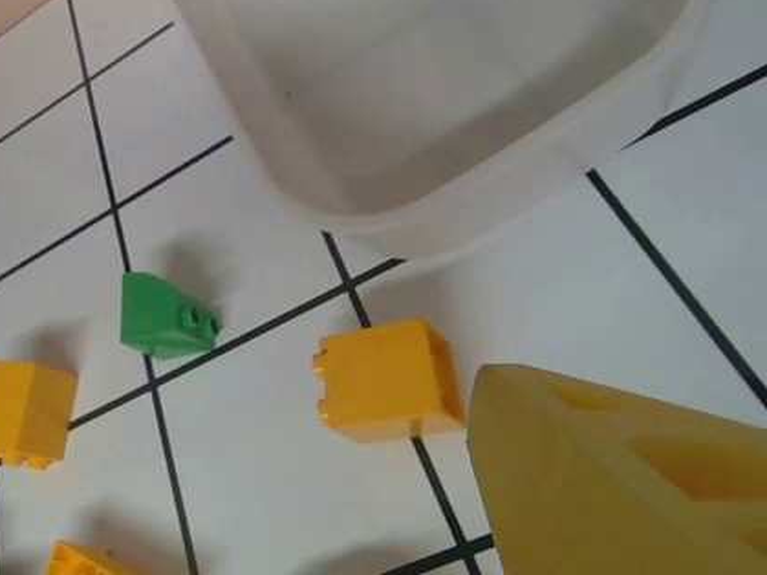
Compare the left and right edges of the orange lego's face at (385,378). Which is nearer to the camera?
right
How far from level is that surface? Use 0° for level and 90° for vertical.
2°
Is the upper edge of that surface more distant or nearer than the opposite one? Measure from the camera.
more distant
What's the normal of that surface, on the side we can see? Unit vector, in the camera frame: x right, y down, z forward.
(-0.31, -0.27, -0.91)
